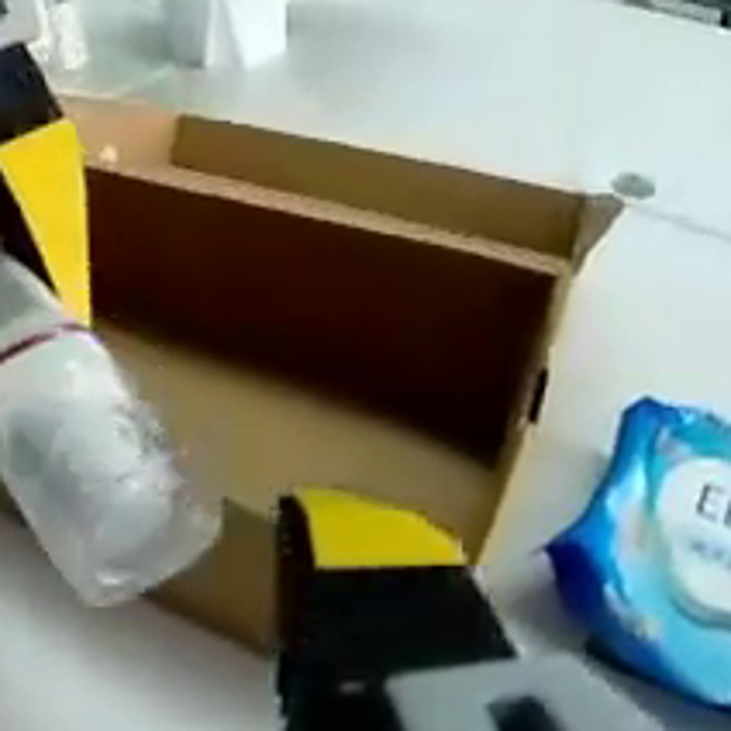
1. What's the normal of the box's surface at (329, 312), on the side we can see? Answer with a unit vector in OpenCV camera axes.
x=-0.36, y=0.53, z=-0.77
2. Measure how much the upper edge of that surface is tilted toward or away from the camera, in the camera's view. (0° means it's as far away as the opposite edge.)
toward by 31 deg
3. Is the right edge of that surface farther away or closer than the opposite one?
closer
